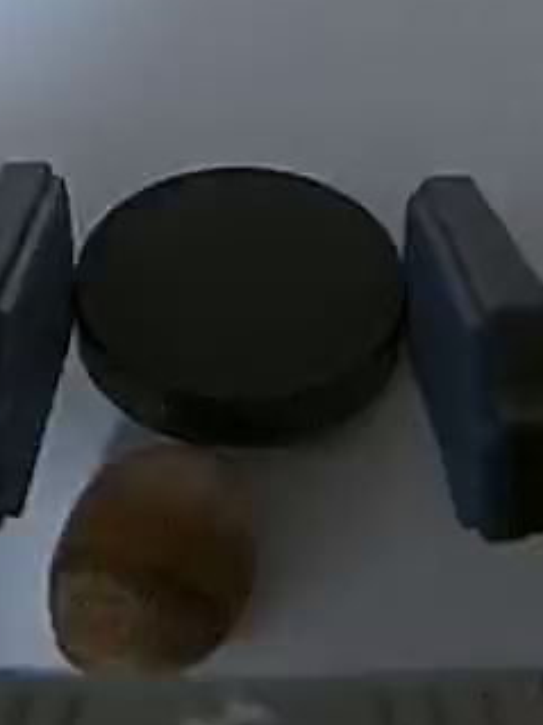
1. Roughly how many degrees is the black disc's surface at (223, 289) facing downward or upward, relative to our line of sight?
Up by 33 degrees
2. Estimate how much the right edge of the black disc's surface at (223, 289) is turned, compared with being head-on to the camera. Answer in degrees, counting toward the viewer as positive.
10
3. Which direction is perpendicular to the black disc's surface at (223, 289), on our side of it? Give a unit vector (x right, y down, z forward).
x=-0.13, y=-0.50, z=-0.85
